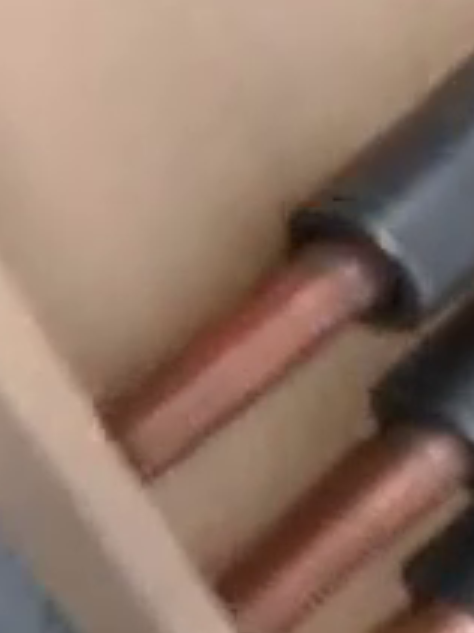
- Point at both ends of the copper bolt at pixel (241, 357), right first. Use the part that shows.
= (373, 255) and (119, 450)
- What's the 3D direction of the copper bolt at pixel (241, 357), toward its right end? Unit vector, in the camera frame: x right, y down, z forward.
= (0.74, -0.62, 0.28)
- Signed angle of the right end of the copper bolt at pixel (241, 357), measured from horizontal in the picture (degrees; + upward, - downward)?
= 38
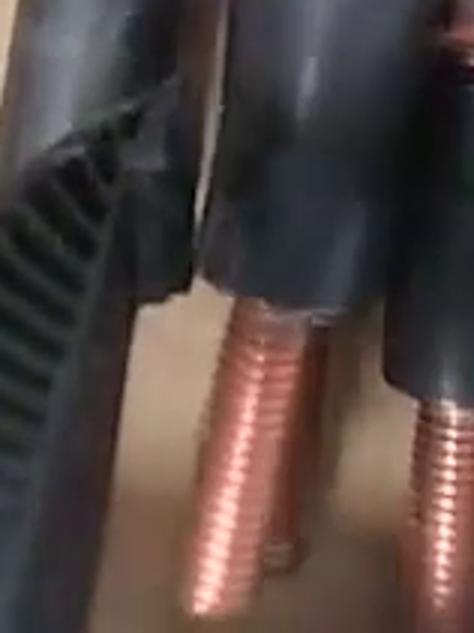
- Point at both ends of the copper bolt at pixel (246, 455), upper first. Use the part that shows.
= (276, 304) and (214, 620)
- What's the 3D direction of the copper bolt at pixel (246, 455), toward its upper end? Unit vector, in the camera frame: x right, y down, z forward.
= (0.19, -0.97, -0.18)
